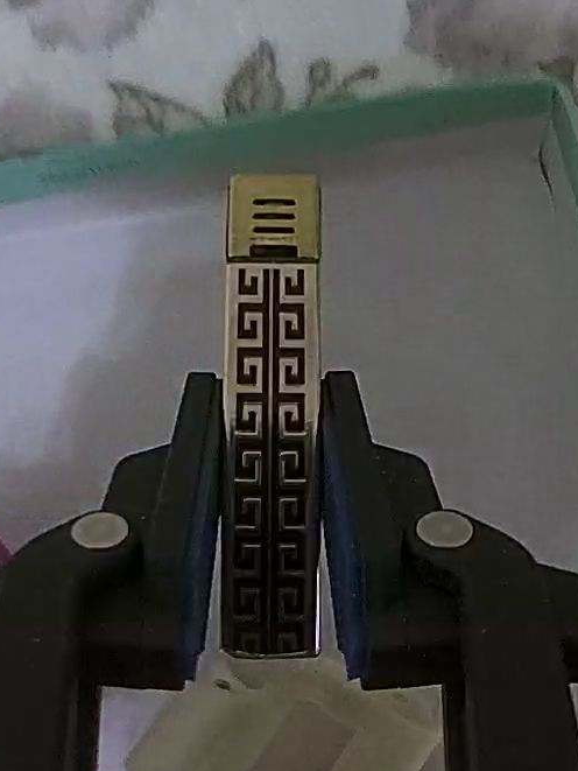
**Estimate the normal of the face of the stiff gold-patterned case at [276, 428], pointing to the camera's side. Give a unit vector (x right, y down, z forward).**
x=0.01, y=-0.11, z=-0.99

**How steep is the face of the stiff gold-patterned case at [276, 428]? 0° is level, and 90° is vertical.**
12°

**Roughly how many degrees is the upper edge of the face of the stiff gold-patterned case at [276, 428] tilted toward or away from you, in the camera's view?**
away by 3°

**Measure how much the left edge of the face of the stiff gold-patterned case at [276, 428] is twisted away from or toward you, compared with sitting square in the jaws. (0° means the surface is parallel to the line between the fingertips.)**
away by 2°

